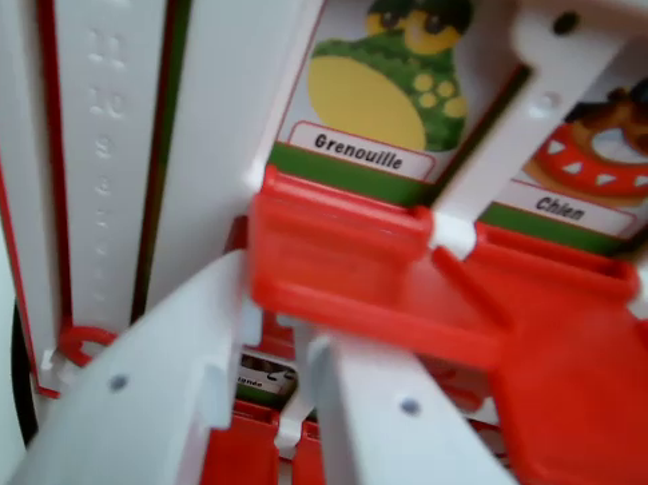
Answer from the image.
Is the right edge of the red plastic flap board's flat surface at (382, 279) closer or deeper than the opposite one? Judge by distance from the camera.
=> Deeper
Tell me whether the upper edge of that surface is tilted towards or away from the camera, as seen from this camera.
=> Away
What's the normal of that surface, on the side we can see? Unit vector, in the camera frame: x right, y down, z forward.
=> [0.31, -0.85, -0.42]
